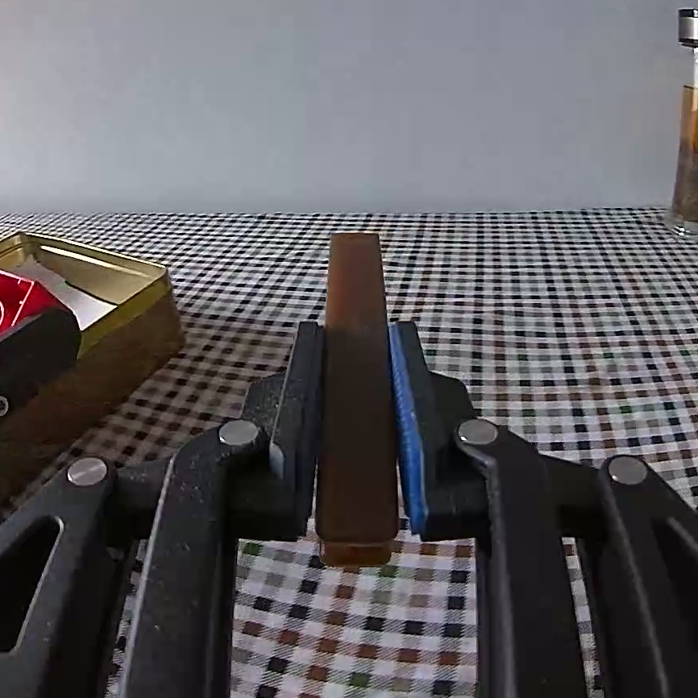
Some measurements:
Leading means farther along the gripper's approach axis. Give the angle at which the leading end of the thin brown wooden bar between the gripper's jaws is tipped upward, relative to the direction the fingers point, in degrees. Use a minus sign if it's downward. 21
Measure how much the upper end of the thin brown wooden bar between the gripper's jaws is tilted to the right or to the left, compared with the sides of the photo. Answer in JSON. {"direction": "left", "degrees": 1}
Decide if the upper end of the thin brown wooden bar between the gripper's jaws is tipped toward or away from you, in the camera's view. Away
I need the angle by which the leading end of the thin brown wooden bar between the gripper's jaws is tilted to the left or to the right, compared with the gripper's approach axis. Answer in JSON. {"direction": "none", "degrees": 0}
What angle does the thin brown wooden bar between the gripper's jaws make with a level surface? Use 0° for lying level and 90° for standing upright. 16 deg
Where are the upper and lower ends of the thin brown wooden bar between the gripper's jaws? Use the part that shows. 354,233 and 357,567
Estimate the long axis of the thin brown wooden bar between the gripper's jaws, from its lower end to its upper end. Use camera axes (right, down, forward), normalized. x=0.00, y=-0.79, z=0.62
